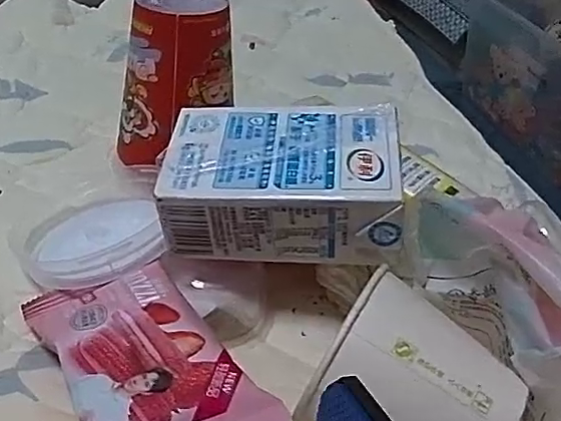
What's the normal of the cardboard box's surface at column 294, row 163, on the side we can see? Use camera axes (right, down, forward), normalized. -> (-0.06, -0.71, -0.70)
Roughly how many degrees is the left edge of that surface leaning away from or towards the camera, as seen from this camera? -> away from the camera by 5°
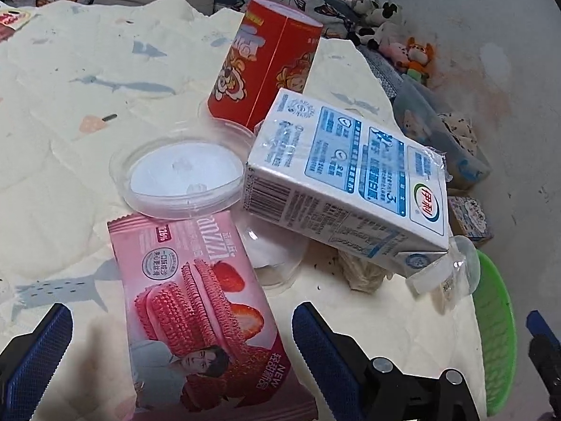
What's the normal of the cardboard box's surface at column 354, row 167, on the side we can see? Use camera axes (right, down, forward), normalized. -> (0.19, -0.49, -0.85)
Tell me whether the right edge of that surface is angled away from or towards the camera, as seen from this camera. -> away from the camera
